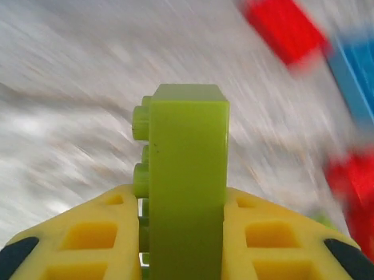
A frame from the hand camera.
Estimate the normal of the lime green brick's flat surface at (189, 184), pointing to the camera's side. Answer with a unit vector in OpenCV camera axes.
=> [0.02, 0.25, -0.97]
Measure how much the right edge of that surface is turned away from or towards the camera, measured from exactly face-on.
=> away from the camera by 2 deg
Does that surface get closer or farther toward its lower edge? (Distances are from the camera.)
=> farther
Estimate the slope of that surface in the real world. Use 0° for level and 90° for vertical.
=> 17 deg
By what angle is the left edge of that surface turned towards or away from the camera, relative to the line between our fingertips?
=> 0 deg
